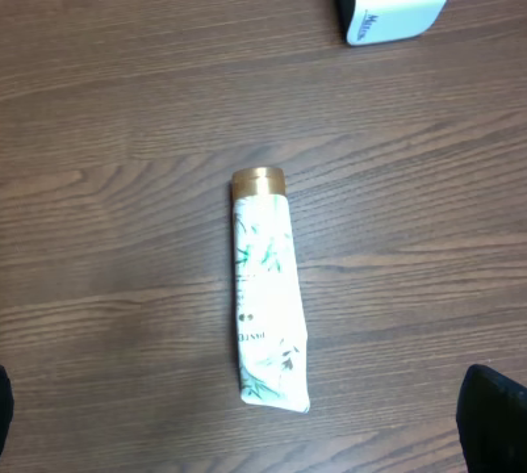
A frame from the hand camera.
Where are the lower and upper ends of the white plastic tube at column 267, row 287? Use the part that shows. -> column 275, row 413 and column 258, row 168
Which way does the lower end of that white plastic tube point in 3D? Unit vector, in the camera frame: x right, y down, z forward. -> (0.07, 0.99, -0.15)
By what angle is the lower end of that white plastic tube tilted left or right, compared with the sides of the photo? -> Right by 4 deg
